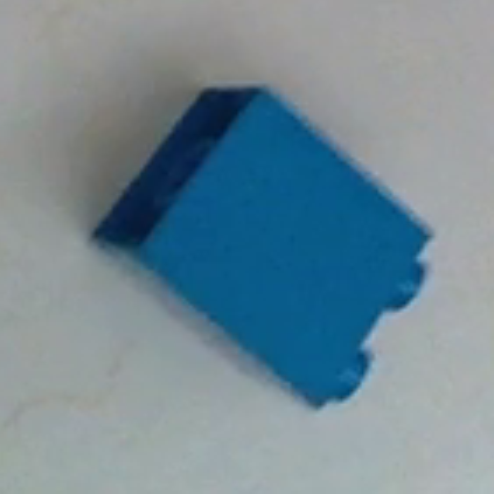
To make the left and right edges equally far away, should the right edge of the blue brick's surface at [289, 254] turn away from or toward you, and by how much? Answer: Turn it toward me by 19°.
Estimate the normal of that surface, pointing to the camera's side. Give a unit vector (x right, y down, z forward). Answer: [0.30, 0.12, -0.95]
